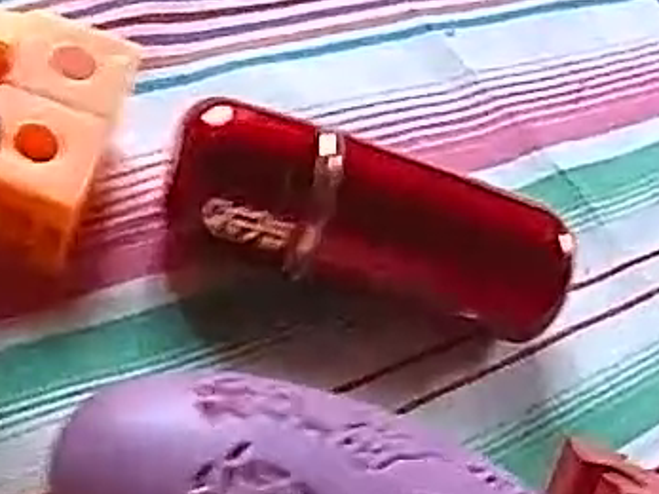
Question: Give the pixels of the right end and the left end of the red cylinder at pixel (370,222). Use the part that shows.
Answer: (569,292) and (168,159)

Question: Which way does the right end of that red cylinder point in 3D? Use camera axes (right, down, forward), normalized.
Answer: (0.92, 0.28, 0.28)

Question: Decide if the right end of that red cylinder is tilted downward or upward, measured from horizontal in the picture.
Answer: downward

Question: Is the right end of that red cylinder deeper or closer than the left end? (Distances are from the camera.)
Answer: deeper

